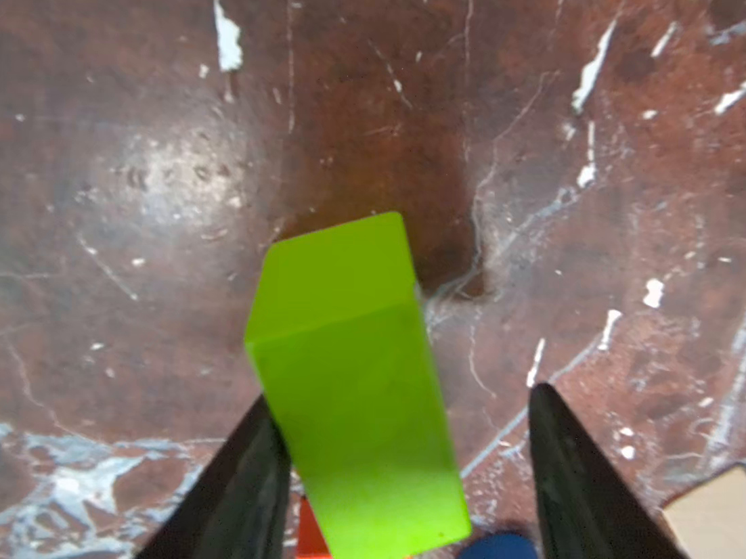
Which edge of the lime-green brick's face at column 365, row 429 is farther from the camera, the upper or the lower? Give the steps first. Normal (right, down, forward): x=0.03, y=0.56, z=-0.83
Result: Lower.
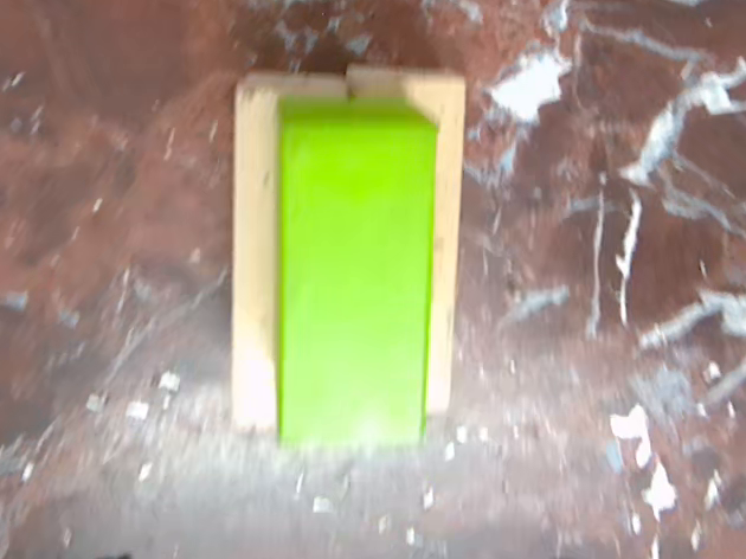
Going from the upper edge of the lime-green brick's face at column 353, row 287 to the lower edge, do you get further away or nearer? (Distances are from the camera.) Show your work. Normal (right, down, forward): x=0.12, y=0.35, z=-0.93
Result: Further away.
